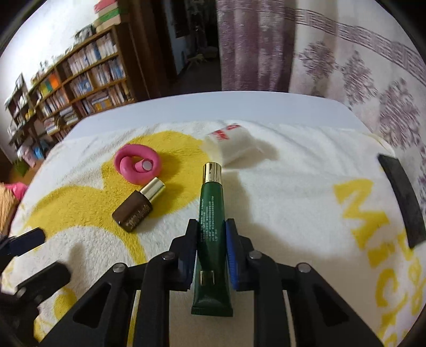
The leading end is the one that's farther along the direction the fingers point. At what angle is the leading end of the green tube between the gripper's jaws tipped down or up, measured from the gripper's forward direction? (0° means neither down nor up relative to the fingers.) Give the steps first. Ends: upper [212, 162]; lower [212, 317]
Axis, lower to upper (right, down, forward): [-0.01, -0.70, 0.71]
Fingers: [-0.02, -0.20, 0.98]
Result: 33 degrees up
